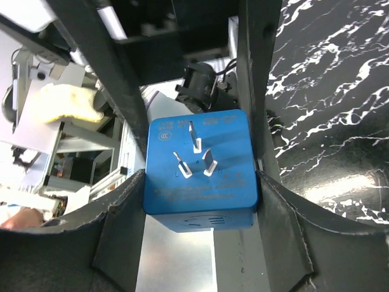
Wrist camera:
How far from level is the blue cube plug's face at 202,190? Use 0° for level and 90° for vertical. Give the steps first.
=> Normal (right, down, forward): (-0.16, -0.48, -0.86)
Up: (-0.74, -0.32, -0.59)
Result: 39 degrees
